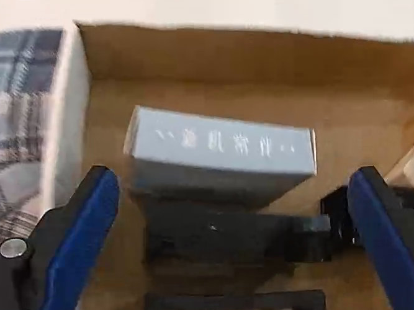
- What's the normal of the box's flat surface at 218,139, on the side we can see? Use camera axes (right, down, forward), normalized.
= [0.22, -0.38, -0.90]
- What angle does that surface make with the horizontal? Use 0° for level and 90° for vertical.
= 2 degrees
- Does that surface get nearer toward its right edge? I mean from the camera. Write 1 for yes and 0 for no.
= 0
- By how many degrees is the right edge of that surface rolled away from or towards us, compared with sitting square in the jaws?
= Away by 15 degrees
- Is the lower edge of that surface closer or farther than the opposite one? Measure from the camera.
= Closer
